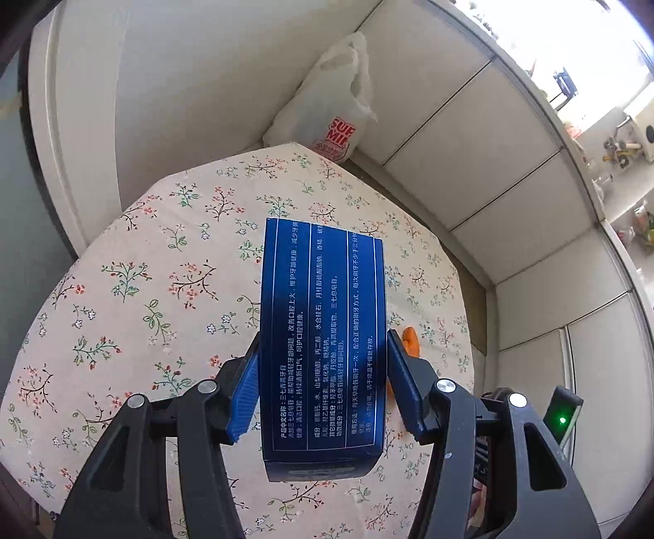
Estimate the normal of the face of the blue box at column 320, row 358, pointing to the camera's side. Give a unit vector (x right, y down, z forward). x=0.22, y=-0.30, z=-0.93
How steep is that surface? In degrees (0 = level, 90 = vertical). 21 deg
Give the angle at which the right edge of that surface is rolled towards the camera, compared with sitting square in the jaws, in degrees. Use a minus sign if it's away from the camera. -12
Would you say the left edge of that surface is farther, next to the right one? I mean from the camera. no
